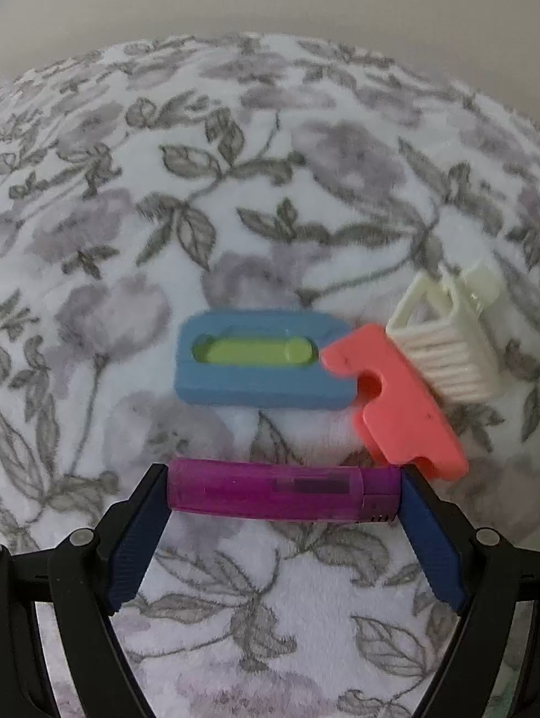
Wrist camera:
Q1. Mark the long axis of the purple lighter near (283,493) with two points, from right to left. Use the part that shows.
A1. (401,493) and (166,483)

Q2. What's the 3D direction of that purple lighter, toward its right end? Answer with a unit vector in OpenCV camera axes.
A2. (1.00, 0.06, -0.01)

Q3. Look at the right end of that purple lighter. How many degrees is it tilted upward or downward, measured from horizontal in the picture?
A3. 2° down

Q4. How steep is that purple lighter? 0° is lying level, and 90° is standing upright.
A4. 0°

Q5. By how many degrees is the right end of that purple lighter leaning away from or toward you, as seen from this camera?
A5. 4° away

